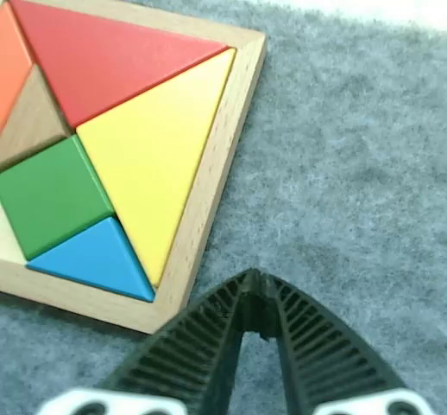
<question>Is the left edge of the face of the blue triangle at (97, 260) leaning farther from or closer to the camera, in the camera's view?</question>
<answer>Farther</answer>
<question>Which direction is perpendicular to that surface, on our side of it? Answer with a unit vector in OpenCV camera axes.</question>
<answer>x=-0.16, y=-0.18, z=-0.97</answer>
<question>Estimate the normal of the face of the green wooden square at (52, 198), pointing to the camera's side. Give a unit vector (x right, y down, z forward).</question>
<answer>x=-0.16, y=-0.21, z=-0.96</answer>
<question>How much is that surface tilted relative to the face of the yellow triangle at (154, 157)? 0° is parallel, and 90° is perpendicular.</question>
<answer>1°</answer>
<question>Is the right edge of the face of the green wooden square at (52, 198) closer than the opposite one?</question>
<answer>Yes</answer>
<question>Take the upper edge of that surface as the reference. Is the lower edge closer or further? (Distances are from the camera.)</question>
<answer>Closer</answer>
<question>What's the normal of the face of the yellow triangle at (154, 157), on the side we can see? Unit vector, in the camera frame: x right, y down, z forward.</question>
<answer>x=-0.14, y=-0.21, z=-0.97</answer>
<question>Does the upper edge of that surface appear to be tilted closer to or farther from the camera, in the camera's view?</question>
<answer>Farther</answer>
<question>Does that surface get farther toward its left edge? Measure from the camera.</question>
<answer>Yes</answer>
